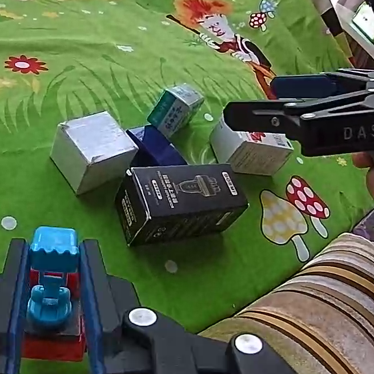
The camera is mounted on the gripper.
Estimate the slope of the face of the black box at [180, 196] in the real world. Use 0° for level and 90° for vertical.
1°.
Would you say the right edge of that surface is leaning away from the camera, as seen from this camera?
Yes.
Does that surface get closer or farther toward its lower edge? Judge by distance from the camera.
Closer.
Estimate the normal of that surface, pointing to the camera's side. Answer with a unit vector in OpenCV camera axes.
[0.44, -0.56, -0.70]
